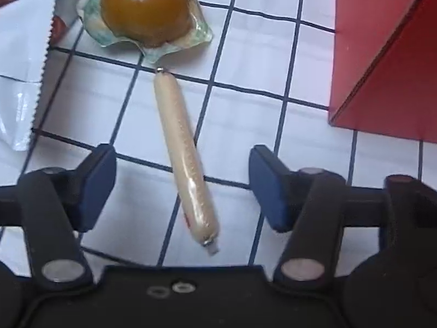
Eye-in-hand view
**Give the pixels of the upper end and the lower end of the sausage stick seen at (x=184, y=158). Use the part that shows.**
(x=163, y=69) and (x=207, y=247)

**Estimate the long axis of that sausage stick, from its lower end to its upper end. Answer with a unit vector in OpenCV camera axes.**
(-0.26, -0.93, 0.25)

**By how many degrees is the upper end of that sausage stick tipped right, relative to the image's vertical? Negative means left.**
-14

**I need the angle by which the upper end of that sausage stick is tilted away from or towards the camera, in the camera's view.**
17 degrees away

